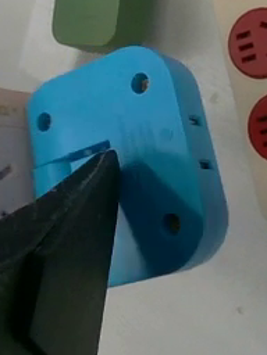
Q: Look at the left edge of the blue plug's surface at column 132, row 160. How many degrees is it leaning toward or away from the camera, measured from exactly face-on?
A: Away from the camera by 34 degrees.
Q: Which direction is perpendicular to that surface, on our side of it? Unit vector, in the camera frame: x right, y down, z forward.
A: x=-0.56, y=0.01, z=-0.83
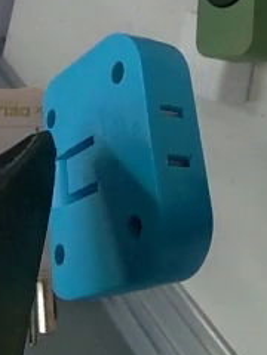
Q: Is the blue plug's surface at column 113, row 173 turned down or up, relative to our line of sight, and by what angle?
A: Up by 1 degree.
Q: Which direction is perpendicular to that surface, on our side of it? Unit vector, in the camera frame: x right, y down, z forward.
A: x=-0.80, y=-0.01, z=-0.59
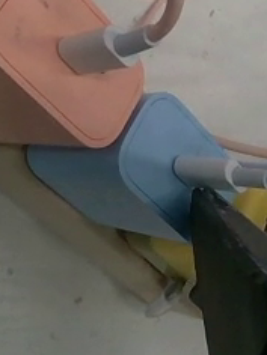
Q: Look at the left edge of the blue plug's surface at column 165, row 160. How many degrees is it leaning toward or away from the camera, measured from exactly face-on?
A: Toward the camera by 38 degrees.
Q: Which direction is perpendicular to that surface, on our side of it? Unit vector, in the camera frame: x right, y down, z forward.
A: x=0.57, y=0.15, z=-0.81
